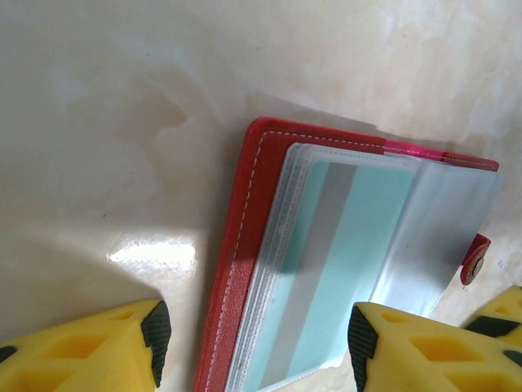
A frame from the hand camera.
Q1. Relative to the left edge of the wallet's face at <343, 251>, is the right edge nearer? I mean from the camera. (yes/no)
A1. no

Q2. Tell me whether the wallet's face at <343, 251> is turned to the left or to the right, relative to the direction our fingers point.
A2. right

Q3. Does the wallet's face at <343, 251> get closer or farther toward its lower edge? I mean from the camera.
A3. farther

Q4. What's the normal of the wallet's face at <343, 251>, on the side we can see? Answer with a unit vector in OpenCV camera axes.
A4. (0.55, 0.35, -0.76)

